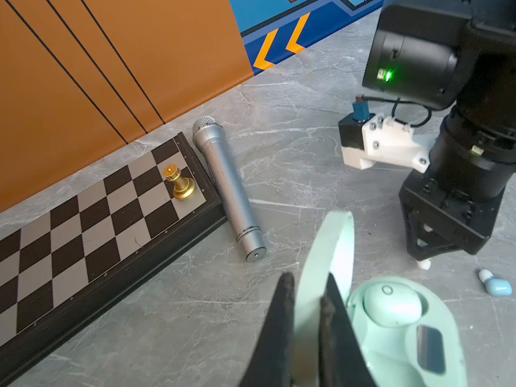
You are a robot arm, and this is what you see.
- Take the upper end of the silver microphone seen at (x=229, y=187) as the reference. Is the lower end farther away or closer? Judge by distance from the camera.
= Closer.
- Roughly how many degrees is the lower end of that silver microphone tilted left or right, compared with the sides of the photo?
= Right by 21 degrees.
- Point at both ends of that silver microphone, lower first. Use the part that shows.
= (x=258, y=260) and (x=202, y=117)
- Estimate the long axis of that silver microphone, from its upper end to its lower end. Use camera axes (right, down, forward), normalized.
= x=0.38, y=0.74, z=-0.56
